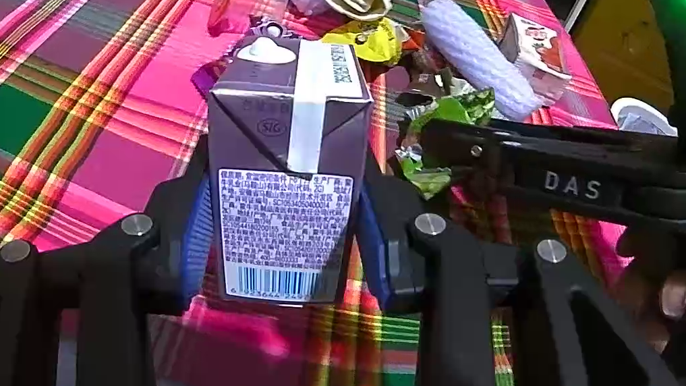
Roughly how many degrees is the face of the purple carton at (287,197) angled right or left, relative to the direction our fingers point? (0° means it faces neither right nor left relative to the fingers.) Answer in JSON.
{"direction": "left", "degrees": 4}
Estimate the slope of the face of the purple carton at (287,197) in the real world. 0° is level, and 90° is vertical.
64 degrees
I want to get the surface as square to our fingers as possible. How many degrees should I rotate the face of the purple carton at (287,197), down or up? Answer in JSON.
{"turn": "down", "degrees": 7}
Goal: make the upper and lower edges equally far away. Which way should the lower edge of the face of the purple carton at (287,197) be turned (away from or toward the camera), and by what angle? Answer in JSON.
{"turn": "toward", "degrees": 30}
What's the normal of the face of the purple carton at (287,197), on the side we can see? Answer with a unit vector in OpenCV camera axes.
(0.07, 0.50, -0.87)
